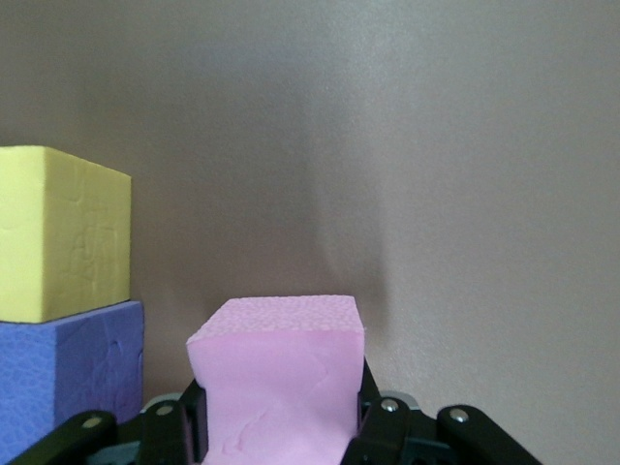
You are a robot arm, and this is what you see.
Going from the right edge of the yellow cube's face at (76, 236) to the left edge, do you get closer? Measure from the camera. yes
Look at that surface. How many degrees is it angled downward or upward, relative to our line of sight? up by 2 degrees
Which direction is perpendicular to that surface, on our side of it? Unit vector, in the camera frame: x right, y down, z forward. [1.00, -0.02, -0.03]
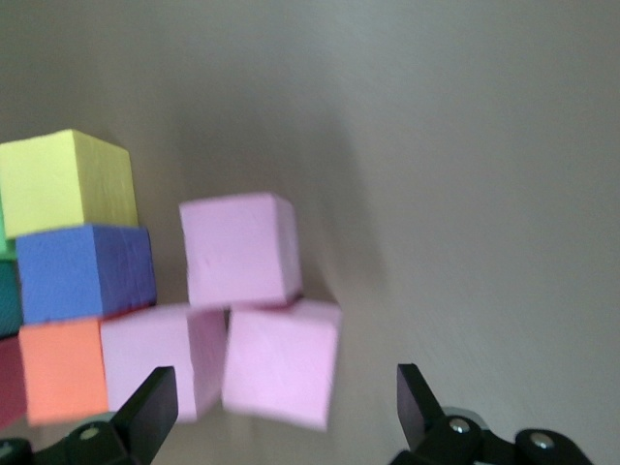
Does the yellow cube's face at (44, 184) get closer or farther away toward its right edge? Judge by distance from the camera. closer
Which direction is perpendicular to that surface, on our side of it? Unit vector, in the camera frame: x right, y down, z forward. [-0.10, -0.03, -0.99]
